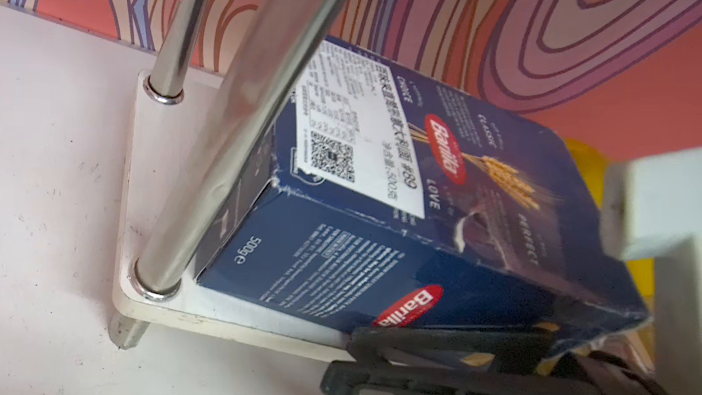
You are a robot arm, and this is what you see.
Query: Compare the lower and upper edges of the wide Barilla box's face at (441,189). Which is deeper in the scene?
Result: Upper.
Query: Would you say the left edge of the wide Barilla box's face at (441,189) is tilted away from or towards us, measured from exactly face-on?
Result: Towards.
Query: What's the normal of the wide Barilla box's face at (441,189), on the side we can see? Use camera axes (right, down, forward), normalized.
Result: x=0.61, y=-0.62, z=-0.50
